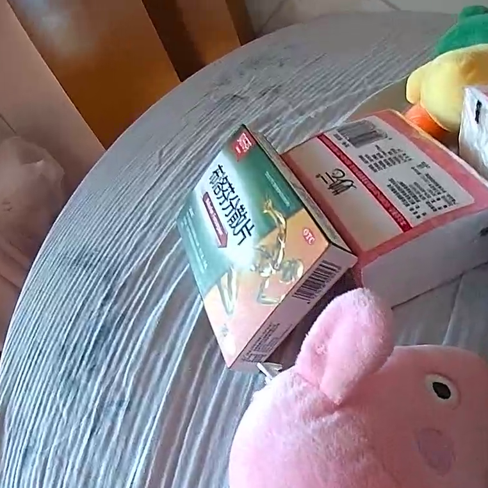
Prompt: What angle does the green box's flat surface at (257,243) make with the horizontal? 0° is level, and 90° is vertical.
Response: 33°.

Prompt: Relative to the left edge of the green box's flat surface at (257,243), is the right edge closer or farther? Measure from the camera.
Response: Closer.

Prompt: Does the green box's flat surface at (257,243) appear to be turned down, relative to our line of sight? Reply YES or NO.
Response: NO

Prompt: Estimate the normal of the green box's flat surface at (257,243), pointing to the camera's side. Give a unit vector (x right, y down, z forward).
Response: x=-0.79, y=-0.27, z=-0.55

